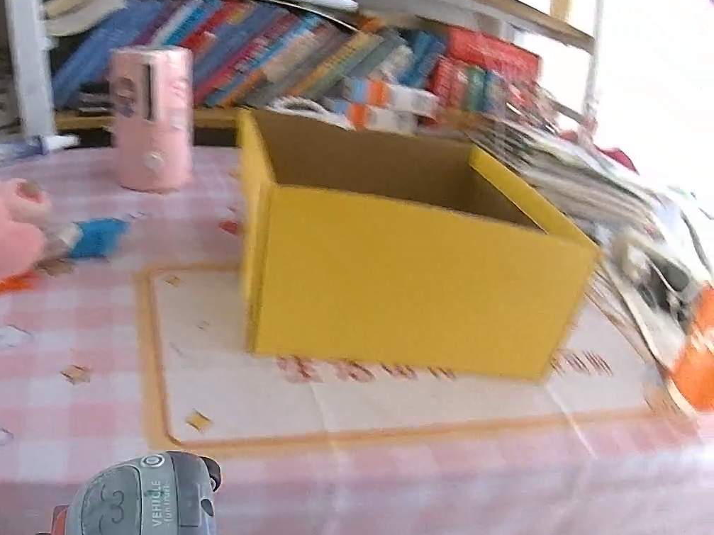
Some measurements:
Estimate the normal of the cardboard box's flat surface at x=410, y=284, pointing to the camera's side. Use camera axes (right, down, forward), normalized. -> [0.21, 0.50, -0.84]
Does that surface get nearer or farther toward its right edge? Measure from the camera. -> farther
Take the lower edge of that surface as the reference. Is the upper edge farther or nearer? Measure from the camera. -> nearer
